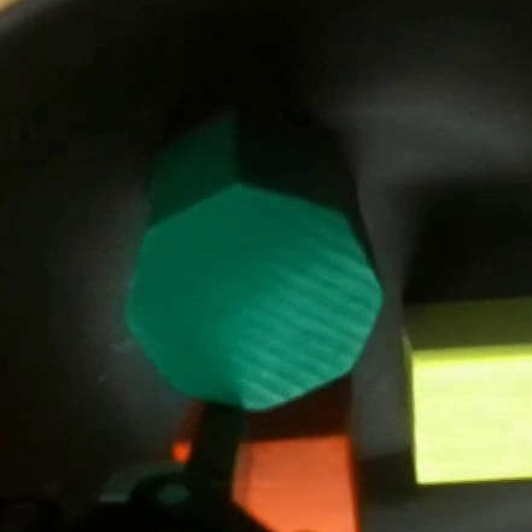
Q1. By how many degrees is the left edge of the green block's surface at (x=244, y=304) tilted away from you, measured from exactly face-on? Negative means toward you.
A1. 7

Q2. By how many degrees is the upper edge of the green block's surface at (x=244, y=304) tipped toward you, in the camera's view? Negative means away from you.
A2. 31

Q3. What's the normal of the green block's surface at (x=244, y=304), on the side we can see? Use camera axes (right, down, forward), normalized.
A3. x=-0.09, y=0.48, z=-0.87

